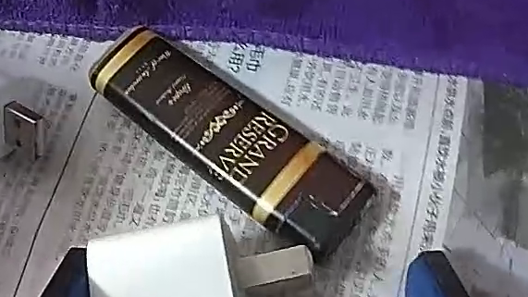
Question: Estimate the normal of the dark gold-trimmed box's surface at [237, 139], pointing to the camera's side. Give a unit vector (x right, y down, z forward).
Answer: [-0.08, -0.41, -0.91]

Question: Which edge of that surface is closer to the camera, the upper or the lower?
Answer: Lower.

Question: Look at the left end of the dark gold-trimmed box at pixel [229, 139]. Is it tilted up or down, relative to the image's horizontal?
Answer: Up.

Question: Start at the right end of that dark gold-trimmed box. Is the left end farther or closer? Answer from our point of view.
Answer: Farther.

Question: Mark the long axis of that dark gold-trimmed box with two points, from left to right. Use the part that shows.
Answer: [109, 44] and [350, 234]

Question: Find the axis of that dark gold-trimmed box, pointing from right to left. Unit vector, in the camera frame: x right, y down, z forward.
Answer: [-0.75, -0.58, 0.32]

